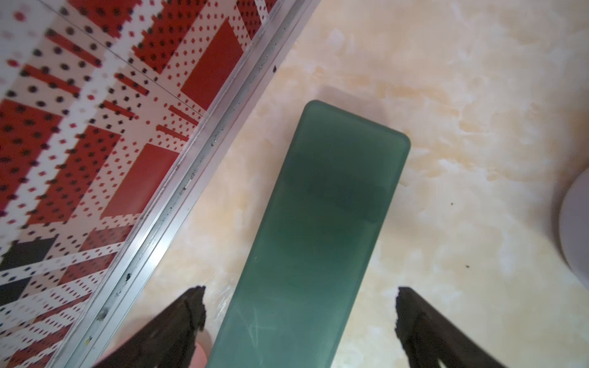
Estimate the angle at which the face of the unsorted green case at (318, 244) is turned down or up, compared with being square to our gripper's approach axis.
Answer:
Up by 29 degrees.
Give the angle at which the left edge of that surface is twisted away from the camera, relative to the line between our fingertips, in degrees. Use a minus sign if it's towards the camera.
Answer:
2
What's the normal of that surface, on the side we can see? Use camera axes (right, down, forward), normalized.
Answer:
[-0.05, -0.03, -1.00]
